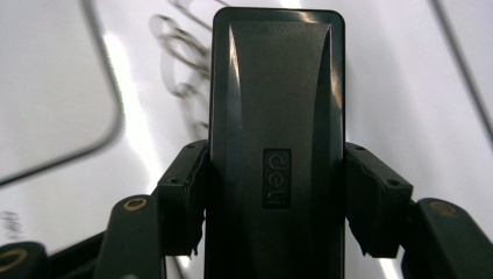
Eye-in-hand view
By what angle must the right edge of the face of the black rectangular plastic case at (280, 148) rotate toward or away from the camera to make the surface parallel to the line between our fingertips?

turn it 2° away from the camera

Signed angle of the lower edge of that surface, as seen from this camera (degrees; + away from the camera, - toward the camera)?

-2

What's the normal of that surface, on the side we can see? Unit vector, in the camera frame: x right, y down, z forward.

(-0.02, -0.07, -1.00)

